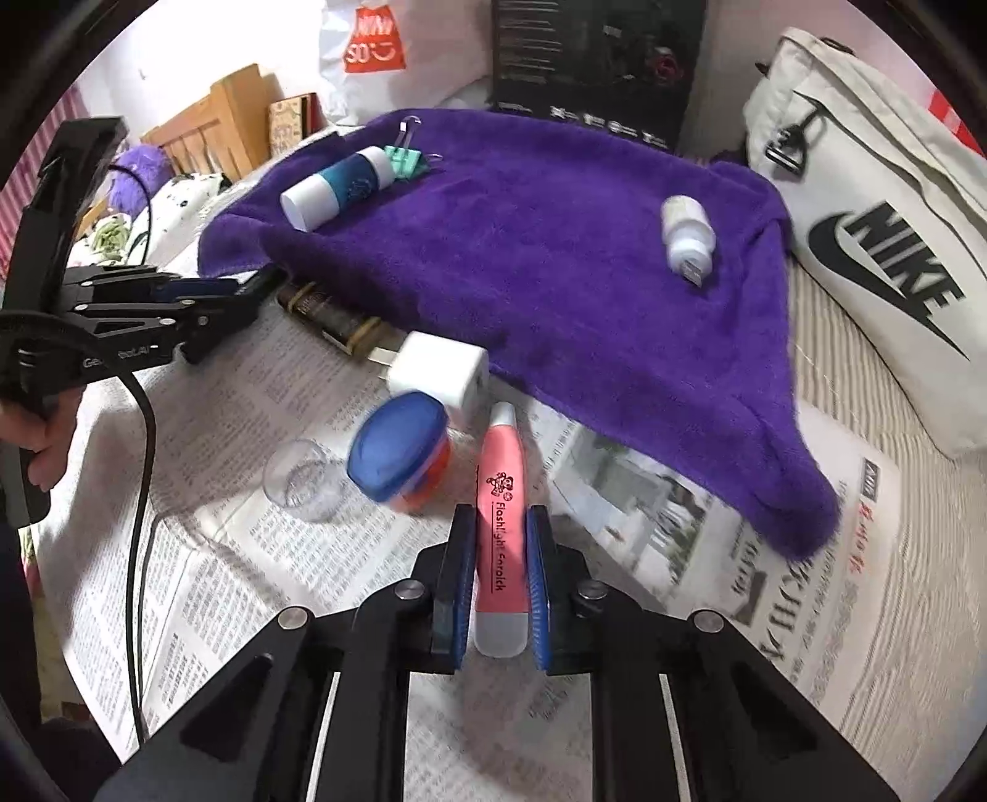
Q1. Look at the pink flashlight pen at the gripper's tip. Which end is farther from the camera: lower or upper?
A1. Upper

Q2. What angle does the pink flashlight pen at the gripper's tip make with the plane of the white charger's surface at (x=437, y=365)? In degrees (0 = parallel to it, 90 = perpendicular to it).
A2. 6°

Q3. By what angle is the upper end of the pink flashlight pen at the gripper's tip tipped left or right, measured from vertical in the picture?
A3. 1° right

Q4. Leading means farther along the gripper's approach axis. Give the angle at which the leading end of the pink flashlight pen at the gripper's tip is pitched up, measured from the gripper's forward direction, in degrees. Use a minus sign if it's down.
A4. 42

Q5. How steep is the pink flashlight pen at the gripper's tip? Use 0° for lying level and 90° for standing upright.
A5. 2°

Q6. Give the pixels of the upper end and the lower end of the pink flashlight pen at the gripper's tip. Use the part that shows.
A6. (x=503, y=402) and (x=500, y=658)

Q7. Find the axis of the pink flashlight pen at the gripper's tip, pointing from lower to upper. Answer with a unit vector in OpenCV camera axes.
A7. x=0.02, y=-0.81, z=0.59

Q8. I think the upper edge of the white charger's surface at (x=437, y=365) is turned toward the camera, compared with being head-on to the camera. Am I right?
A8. No

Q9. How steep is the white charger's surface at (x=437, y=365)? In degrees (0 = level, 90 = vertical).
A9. 5°

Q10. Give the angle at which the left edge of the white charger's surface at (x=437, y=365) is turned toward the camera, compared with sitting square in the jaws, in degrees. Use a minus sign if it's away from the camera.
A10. -2

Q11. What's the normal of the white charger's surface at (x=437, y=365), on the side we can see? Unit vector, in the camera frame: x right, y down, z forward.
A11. x=-0.05, y=-0.50, z=-0.86

